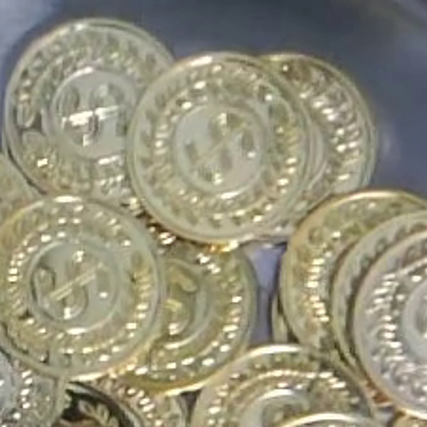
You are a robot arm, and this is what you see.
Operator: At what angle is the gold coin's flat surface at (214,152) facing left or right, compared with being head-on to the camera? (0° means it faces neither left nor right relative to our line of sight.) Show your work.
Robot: Normal (right, down, forward): (0.11, -0.22, -0.97)
Result: 6 deg right
